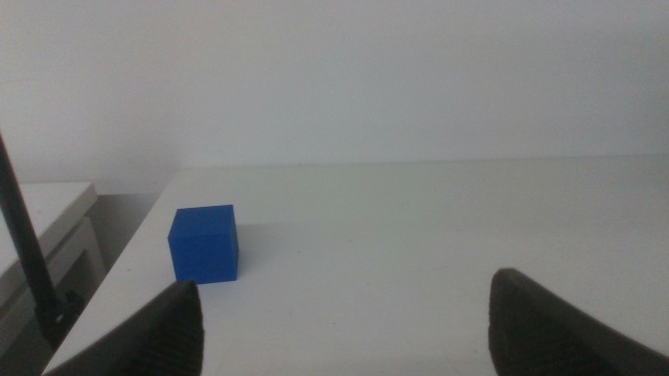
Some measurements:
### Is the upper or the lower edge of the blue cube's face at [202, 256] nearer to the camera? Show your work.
Normal (right, down, forward): x=0.09, y=0.50, z=-0.86
Result: Upper.

